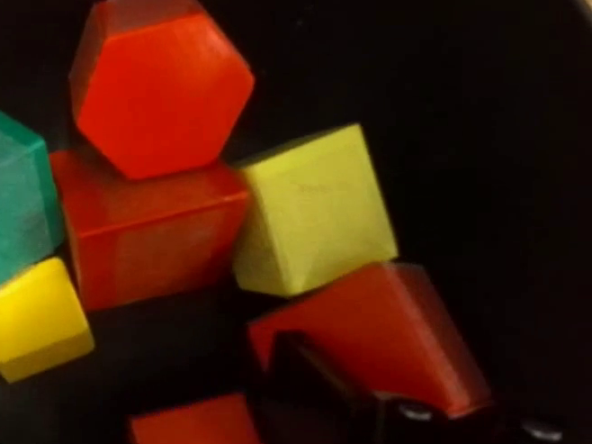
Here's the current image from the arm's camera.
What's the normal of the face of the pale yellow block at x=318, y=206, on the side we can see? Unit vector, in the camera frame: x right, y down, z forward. [0.51, -0.09, -0.86]
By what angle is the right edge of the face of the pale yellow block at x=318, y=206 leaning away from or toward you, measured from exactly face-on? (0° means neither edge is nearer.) away from me by 32 degrees
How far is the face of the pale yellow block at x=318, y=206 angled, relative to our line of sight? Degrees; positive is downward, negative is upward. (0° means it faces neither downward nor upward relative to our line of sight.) -7
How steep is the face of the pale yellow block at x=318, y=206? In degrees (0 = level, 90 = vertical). 12 degrees
